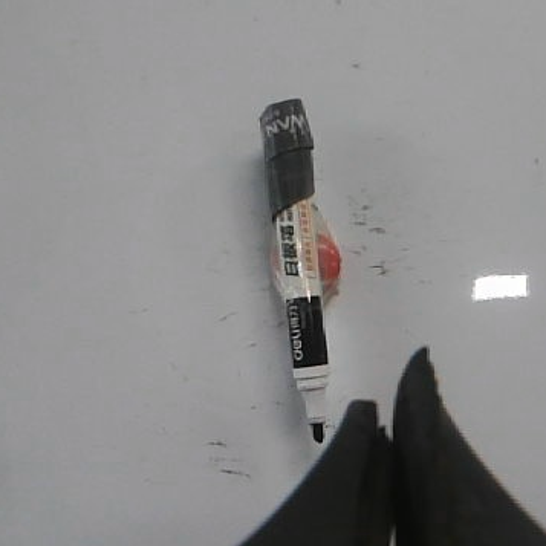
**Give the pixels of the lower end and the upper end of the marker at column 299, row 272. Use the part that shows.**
column 318, row 441 and column 281, row 100

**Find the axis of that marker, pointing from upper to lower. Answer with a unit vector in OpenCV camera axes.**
(0.11, 0.99, 0.02)

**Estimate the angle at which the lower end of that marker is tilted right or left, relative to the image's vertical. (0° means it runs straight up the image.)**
6 deg right

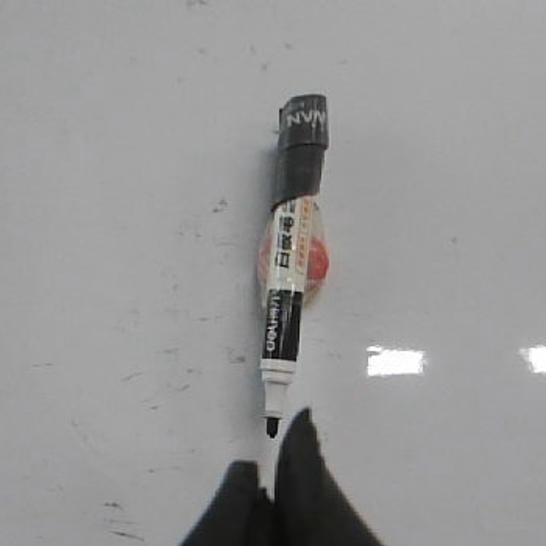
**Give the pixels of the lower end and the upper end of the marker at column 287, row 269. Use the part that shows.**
column 270, row 437 and column 305, row 94

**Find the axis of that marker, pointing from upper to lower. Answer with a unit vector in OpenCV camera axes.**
(-0.10, 0.99, -0.11)

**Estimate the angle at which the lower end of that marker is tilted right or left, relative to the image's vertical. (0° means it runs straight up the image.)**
6 deg left

